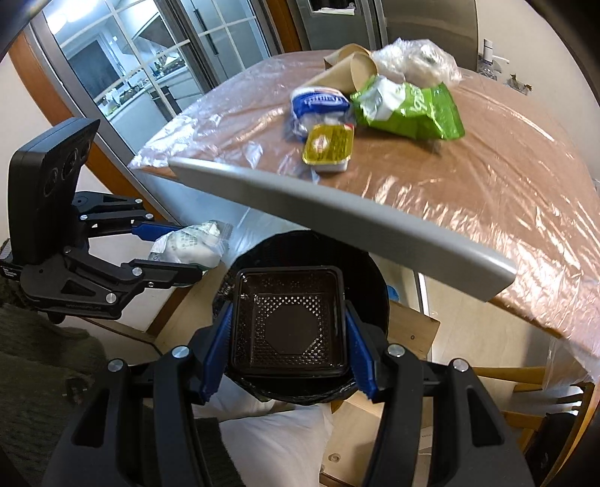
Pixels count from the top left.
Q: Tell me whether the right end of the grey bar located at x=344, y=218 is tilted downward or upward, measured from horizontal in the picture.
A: down
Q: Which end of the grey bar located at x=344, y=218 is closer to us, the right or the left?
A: right
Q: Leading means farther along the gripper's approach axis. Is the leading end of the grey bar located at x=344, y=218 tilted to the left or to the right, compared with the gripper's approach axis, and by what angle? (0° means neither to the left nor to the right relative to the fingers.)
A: left by 57°
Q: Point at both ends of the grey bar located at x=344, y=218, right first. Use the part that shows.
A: x=510, y=291 and x=167, y=165
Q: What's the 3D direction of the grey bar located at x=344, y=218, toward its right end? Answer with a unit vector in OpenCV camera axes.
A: [0.83, 0.36, -0.42]
